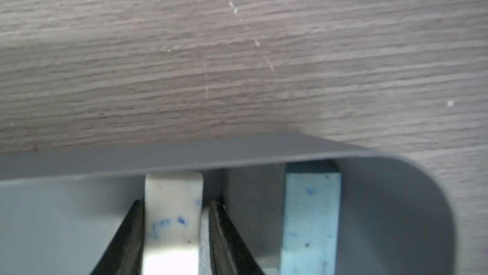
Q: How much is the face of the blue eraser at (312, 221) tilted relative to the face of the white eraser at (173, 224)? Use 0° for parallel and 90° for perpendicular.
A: 10°
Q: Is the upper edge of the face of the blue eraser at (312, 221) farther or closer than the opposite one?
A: closer
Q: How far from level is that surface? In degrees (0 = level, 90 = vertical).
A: 1°
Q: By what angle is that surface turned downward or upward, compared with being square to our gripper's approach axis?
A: 21° upward
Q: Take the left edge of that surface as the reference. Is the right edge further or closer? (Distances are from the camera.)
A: further
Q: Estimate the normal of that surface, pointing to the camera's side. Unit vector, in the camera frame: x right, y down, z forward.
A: [0.27, 0.29, -0.92]
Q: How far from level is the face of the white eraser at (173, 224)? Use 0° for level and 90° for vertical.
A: 10°
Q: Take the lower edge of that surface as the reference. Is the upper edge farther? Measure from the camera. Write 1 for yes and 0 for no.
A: 0
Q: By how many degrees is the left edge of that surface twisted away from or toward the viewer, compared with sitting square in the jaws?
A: 3° toward the viewer
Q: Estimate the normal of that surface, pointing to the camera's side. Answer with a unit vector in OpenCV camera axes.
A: [0.31, 0.12, -0.94]
